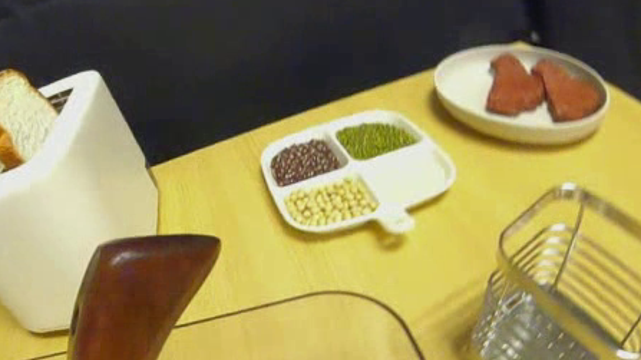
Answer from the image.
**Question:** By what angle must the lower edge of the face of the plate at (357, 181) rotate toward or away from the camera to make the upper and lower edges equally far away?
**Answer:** Turn it 52 degrees away from the camera.

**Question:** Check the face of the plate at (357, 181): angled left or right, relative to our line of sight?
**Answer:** Left.

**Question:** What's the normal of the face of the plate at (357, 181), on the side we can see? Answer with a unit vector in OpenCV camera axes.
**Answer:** (-0.20, -0.78, -0.60)

